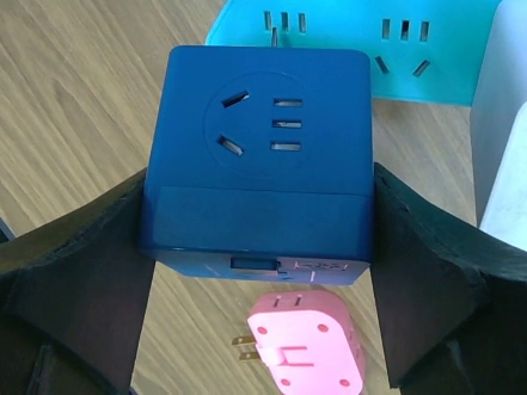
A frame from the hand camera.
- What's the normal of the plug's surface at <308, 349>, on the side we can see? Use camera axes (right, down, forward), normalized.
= [-0.30, 0.53, -0.79]
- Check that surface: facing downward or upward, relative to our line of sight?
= Downward.
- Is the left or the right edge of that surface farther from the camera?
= The left edge.
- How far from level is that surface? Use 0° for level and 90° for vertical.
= 0 deg.
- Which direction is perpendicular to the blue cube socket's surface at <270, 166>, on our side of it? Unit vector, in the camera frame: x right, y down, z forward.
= [-0.05, -0.29, -0.96]
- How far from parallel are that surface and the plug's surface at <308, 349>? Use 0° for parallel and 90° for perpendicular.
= 52 deg.
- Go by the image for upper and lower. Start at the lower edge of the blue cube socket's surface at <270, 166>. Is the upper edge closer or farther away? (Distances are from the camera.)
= Farther away.
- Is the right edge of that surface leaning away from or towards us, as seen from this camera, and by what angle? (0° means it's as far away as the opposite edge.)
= 2 deg towards us.
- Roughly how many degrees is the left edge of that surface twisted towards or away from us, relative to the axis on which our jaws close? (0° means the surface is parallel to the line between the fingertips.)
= 0 deg.
